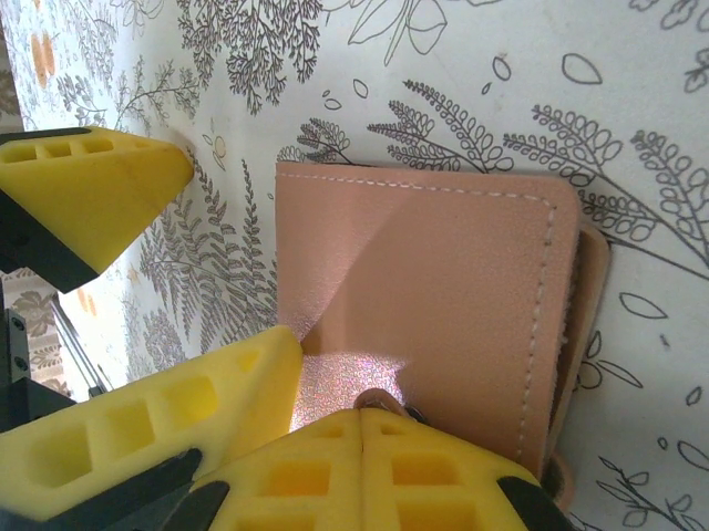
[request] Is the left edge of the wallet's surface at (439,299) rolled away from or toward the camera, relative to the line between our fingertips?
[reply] away
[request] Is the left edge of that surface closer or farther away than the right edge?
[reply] farther away
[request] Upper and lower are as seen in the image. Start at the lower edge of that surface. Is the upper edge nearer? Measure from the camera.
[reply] yes
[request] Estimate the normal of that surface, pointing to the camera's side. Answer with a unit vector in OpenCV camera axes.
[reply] [-0.70, 0.17, -0.69]
